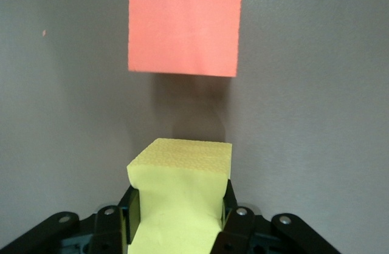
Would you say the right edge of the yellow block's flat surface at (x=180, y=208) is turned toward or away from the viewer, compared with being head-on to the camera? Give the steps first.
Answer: Normal (right, down, forward): (-0.16, 0.25, -0.95)
Result: toward
